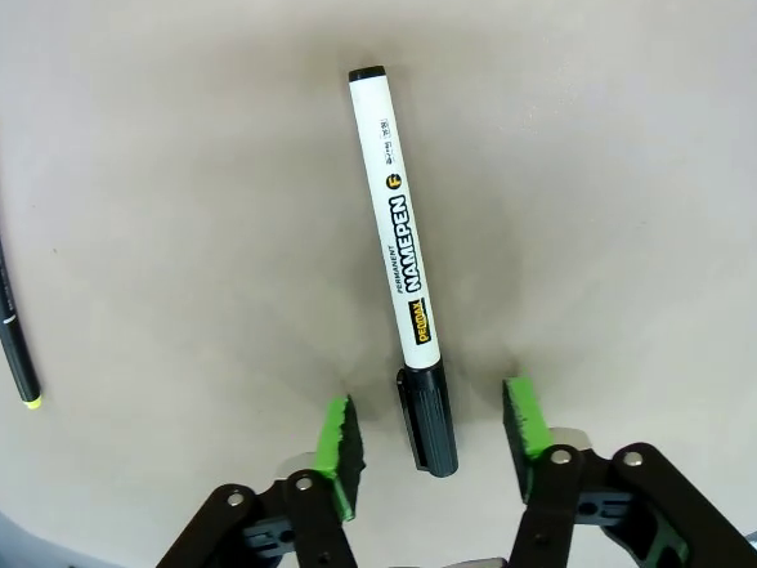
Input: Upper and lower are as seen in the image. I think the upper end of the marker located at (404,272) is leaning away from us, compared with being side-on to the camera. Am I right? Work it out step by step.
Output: Ends: upper (367,67); lower (440,477)
Axis, lower to upper (right, down, forward): (-0.18, -0.93, -0.32)
Result: No
